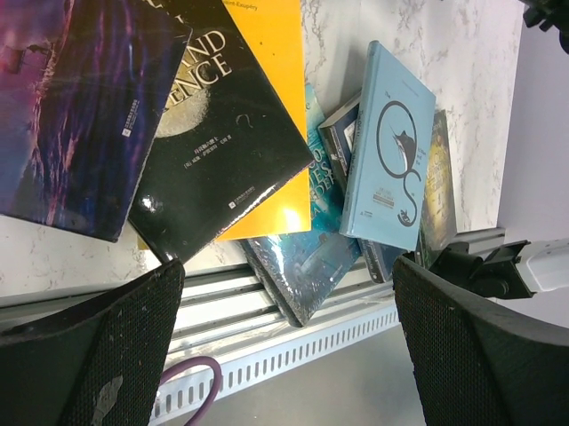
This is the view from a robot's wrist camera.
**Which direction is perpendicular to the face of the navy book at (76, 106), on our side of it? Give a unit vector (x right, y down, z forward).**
[0.45, 0.07, -0.89]

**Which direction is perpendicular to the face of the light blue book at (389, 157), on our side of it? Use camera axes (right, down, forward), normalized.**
[0.66, 0.05, -0.75]

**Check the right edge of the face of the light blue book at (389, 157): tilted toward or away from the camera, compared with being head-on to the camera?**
Away.

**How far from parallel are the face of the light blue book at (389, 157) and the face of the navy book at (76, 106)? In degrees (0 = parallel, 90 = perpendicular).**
14°.

